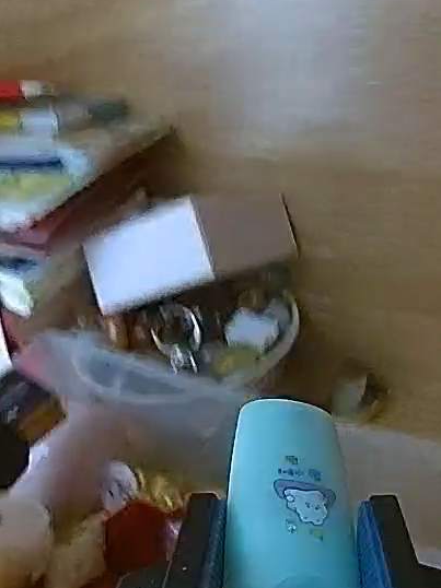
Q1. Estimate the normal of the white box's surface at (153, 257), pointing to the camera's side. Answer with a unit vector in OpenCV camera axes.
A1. x=-0.57, y=0.24, z=-0.79

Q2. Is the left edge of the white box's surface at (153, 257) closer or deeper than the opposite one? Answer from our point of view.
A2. Deeper.

